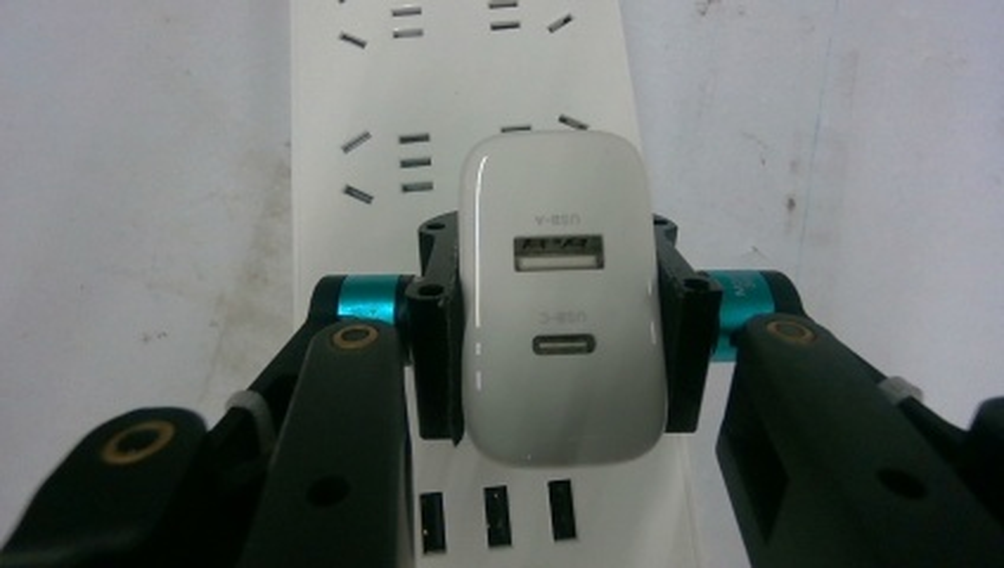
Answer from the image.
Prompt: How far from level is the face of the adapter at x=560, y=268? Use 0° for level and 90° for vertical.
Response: 2 degrees

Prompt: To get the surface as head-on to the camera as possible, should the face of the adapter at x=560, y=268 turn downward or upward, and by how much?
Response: turn it 15 degrees downward

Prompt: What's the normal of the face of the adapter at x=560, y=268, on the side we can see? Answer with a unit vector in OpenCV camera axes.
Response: [0.00, -0.22, -0.97]

